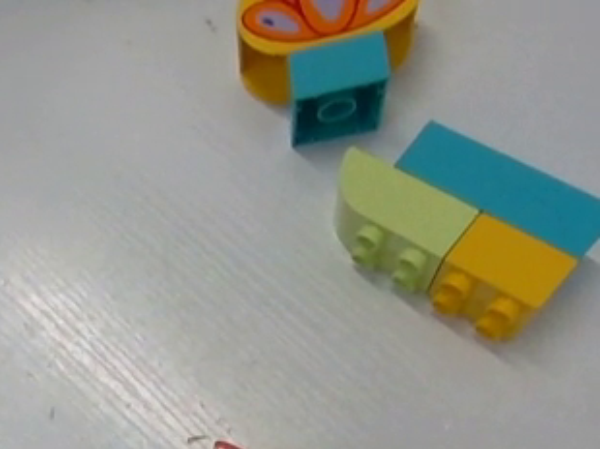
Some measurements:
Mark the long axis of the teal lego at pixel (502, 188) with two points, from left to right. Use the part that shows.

(414, 140) and (598, 240)

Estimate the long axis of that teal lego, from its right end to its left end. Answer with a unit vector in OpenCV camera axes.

x=-0.80, y=-0.54, z=0.26

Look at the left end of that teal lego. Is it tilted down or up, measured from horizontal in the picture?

up

